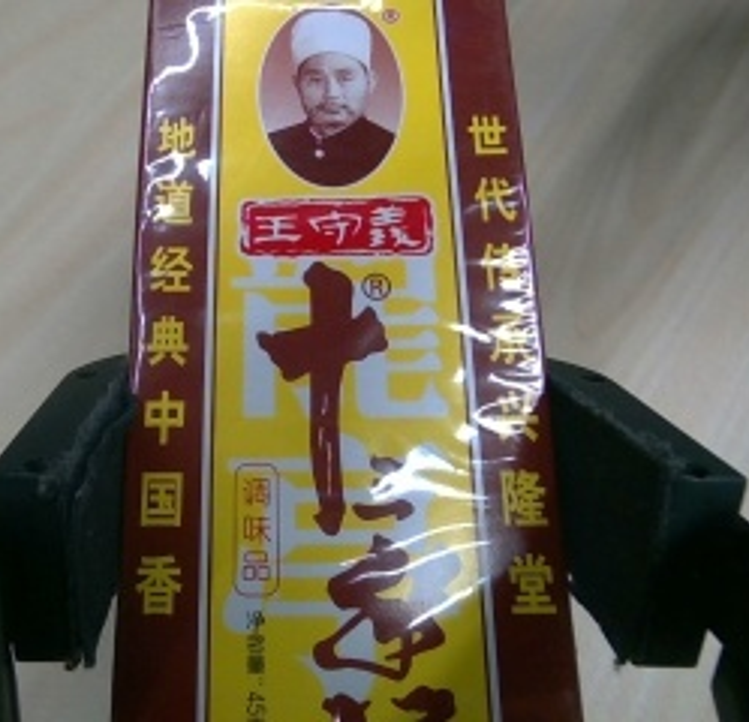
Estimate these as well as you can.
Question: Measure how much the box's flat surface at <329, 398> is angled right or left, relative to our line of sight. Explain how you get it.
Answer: Normal (right, down, forward): [0.15, -0.25, -0.96]
Result: 5 deg right.

